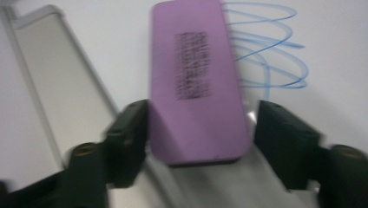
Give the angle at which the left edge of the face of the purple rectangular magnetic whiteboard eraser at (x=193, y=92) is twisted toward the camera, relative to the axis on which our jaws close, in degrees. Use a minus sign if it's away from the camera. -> -3
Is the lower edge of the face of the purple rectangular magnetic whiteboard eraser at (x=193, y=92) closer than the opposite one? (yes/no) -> yes
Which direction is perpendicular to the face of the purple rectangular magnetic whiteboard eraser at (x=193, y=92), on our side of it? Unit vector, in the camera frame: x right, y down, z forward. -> x=-0.04, y=-0.40, z=-0.91
